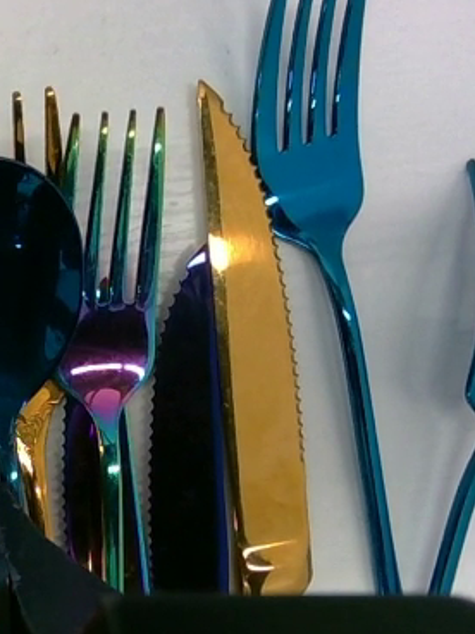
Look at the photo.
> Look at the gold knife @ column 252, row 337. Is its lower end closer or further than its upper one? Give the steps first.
Ends: lower column 282, row 593; upper column 219, row 76
Axis, upper to lower (right, down, forward): (0.14, 0.98, 0.14)
Result: Further
